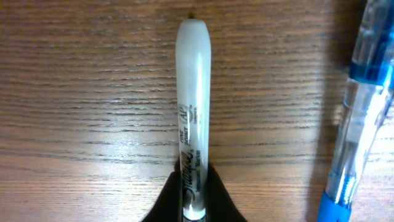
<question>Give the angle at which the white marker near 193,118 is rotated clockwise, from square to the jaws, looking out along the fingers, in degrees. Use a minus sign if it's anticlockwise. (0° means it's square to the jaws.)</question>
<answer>-1</answer>
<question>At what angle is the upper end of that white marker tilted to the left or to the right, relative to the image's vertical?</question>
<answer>0°</answer>
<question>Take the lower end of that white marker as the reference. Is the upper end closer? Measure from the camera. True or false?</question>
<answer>true</answer>
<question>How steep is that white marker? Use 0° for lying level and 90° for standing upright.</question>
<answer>6°</answer>
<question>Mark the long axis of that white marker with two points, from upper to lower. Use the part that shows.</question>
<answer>192,19 and 194,221</answer>
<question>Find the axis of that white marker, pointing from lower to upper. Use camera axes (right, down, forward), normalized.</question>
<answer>(0.00, -0.91, -0.42)</answer>
